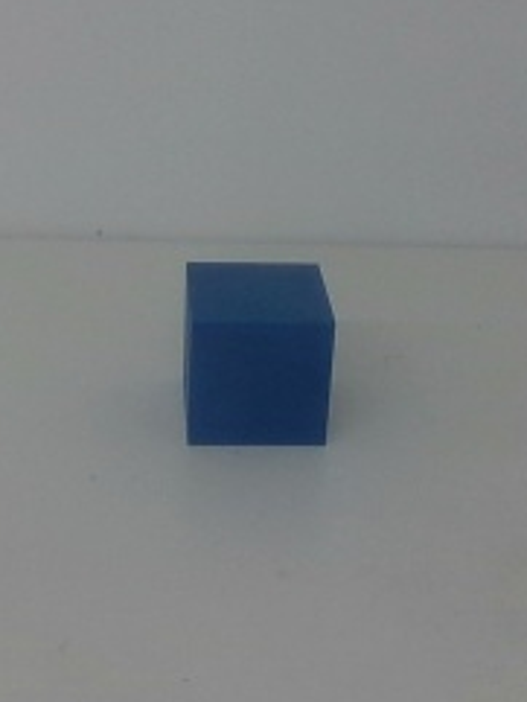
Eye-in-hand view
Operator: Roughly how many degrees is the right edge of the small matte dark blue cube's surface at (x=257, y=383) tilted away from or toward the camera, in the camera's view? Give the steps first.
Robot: Normal (right, down, forward): x=0.08, y=0.54, z=-0.84
Result: 5° away from the camera.
